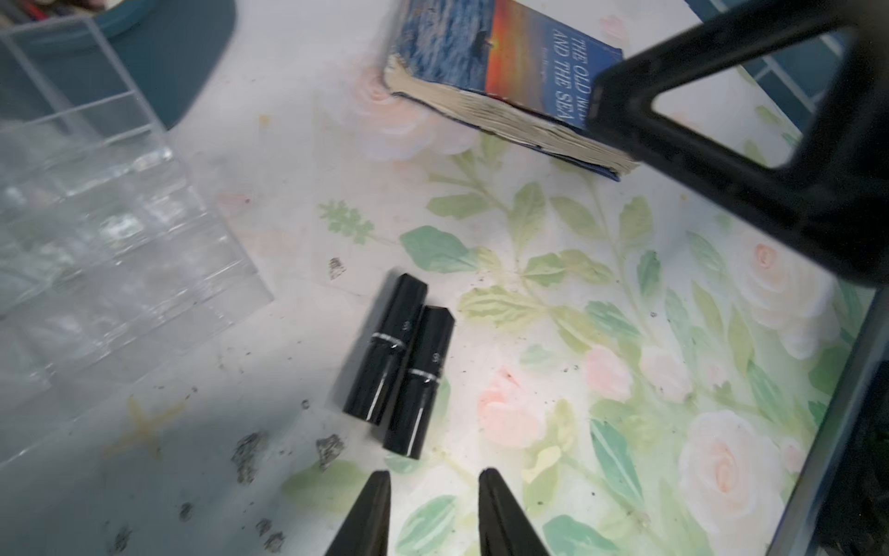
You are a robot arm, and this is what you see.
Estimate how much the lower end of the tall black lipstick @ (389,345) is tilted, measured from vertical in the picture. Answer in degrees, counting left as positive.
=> 21
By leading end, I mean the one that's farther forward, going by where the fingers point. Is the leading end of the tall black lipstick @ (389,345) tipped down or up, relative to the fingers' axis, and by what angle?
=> up by 41 degrees
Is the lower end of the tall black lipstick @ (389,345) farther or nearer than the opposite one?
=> nearer
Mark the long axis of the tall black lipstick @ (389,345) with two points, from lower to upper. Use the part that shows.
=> (360,418) and (416,277)
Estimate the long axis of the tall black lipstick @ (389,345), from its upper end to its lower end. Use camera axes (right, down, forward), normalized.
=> [-0.33, 0.85, -0.41]
